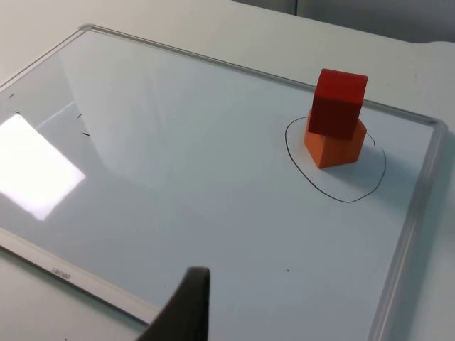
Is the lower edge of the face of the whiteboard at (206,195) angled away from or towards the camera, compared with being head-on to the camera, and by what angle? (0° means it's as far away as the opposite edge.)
40 degrees towards

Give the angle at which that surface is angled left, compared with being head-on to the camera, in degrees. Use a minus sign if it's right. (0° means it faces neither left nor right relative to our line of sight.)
5

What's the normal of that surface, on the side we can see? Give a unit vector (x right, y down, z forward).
(-0.03, -0.69, -0.73)

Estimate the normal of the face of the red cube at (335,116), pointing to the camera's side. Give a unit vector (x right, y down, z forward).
(-0.35, 0.68, -0.64)

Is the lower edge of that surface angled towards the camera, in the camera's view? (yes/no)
no

